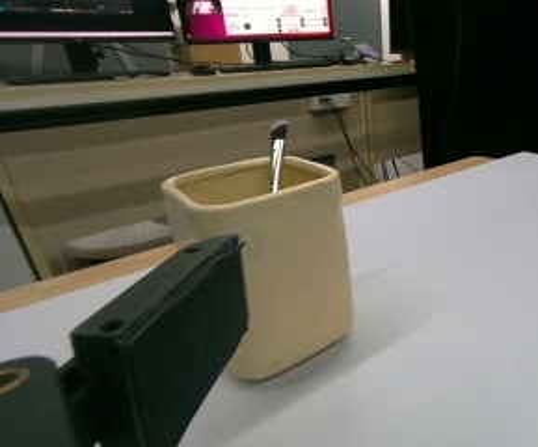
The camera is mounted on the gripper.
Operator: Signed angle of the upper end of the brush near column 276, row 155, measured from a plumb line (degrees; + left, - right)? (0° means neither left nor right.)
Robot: -15
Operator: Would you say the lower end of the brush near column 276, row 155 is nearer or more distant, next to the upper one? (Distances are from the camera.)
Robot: nearer
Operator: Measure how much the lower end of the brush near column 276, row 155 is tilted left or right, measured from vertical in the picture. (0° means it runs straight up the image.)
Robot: left by 5 degrees
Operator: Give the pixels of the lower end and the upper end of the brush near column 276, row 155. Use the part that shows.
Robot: column 273, row 191 and column 280, row 119
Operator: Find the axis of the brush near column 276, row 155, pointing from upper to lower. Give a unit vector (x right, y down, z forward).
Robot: [-0.08, 0.97, -0.22]
